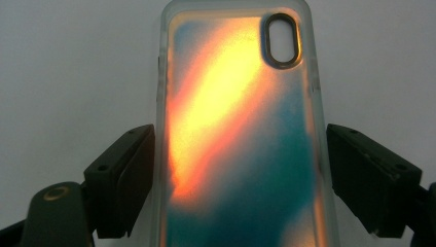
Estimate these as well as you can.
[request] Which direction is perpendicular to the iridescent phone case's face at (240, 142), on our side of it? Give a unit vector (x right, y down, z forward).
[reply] (-0.02, -0.22, -0.98)
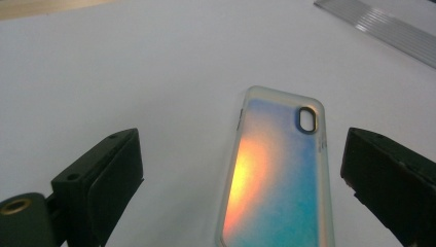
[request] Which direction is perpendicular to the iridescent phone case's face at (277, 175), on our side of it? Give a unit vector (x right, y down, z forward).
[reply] (0.11, -0.59, -0.80)
